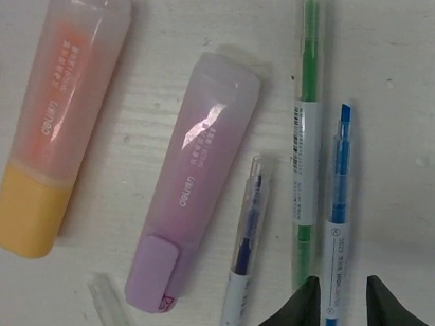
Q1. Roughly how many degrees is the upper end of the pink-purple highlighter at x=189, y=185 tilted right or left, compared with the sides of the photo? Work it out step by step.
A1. Ends: upper x=229, y=60; lower x=150, y=312
Result: right by 17 degrees

